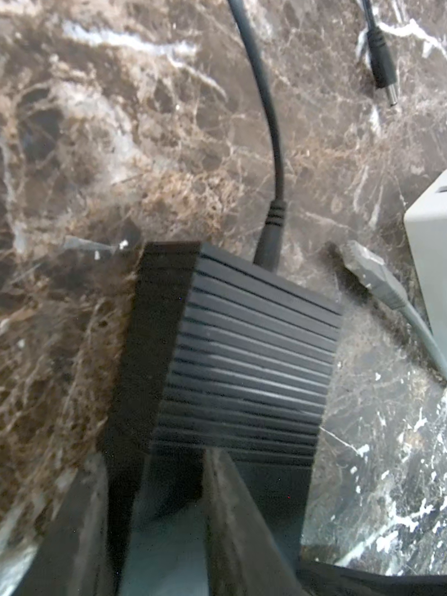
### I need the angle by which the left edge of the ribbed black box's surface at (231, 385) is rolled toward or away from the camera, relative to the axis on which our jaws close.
29 degrees toward

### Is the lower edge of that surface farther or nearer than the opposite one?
farther

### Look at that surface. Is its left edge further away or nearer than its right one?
nearer

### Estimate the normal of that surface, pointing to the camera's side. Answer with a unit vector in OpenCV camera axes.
x=0.65, y=0.07, z=-0.76

